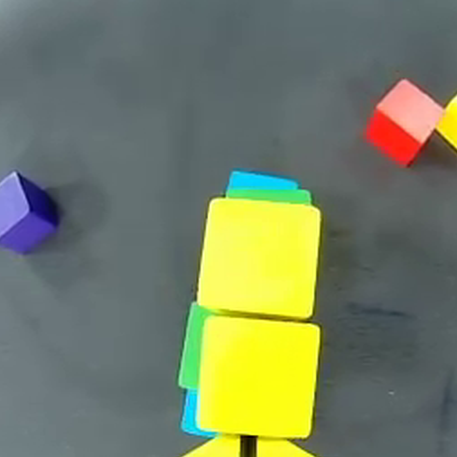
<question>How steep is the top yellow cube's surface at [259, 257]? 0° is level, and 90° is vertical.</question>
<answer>3 degrees.</answer>
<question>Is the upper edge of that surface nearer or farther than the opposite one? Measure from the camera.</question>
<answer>Farther.</answer>
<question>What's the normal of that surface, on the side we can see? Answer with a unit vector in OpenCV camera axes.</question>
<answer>x=-0.08, y=-0.25, z=-0.96</answer>
